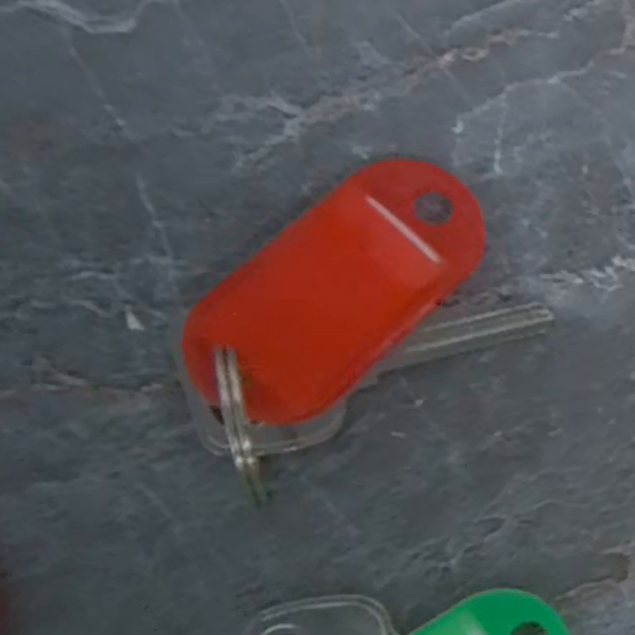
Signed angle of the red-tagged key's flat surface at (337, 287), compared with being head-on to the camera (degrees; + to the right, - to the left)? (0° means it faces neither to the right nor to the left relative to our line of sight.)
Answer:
-6
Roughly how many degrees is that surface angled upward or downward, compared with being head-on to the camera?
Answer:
15° upward
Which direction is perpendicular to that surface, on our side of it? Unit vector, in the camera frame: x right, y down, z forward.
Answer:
(-0.12, -0.24, -0.96)
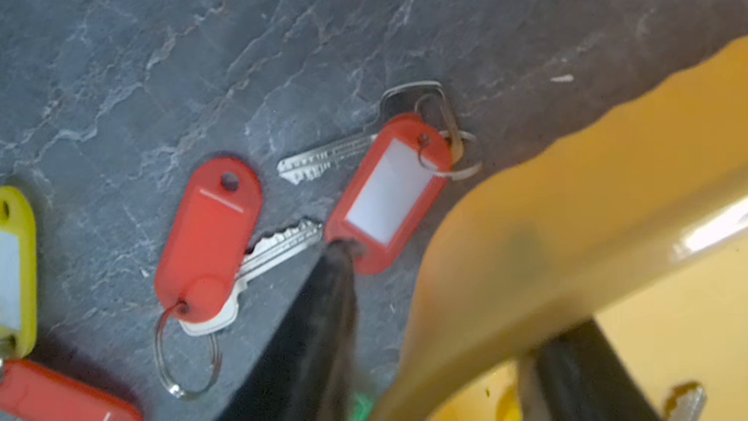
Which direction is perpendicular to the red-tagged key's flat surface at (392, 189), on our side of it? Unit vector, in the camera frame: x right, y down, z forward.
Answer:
(-0.15, 0.53, -0.84)
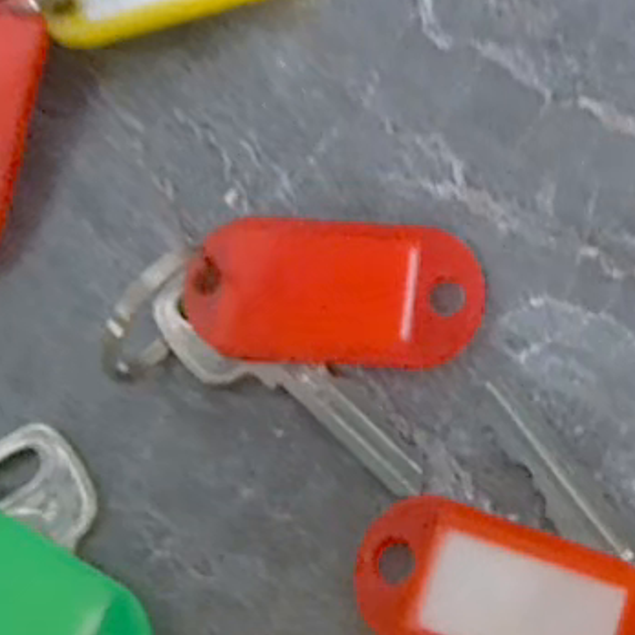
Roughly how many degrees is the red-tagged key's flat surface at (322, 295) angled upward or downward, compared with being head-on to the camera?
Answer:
18° upward
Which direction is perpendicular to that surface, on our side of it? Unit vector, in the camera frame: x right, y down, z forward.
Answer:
(-0.24, -0.29, -0.93)
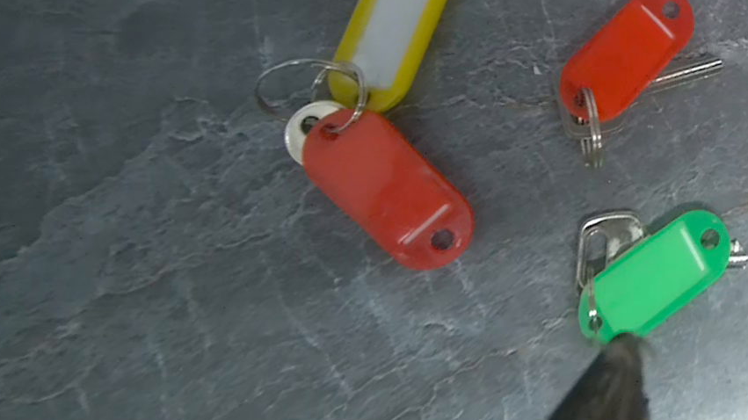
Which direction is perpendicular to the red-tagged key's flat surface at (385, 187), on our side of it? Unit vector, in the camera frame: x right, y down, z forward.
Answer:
(-0.24, 0.24, -0.94)
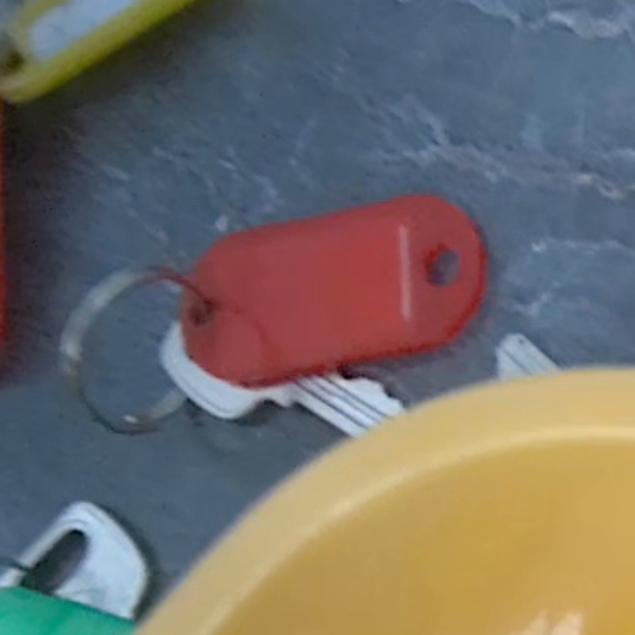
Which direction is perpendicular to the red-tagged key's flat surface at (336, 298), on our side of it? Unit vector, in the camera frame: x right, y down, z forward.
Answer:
(-0.58, -0.32, -0.75)
